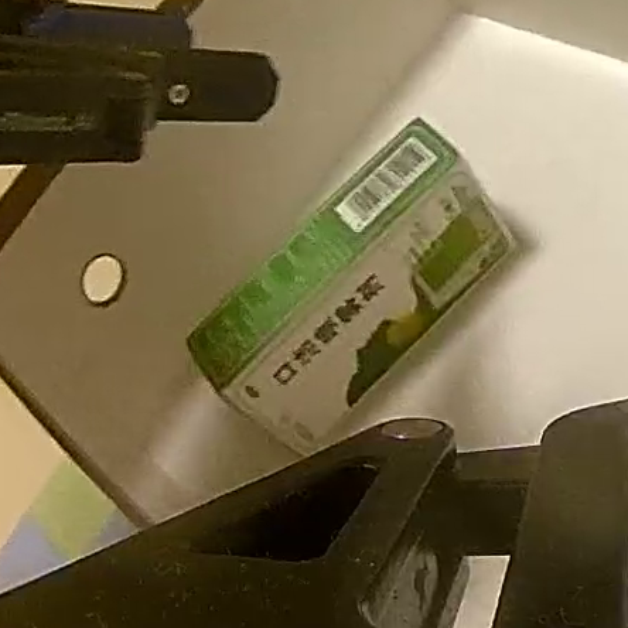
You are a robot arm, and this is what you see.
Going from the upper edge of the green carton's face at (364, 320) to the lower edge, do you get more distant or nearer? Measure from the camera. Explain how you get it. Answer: Normal (right, down, forward): [0.46, 0.53, -0.71]
Result: More distant
